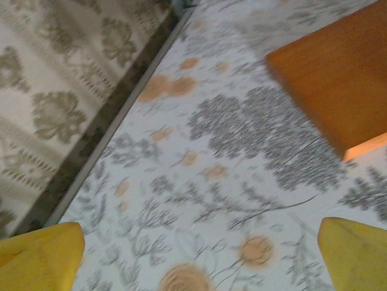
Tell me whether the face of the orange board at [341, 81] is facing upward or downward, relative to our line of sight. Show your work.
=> Normal (right, down, forward): [-0.33, -0.52, -0.78]
Result: Upward
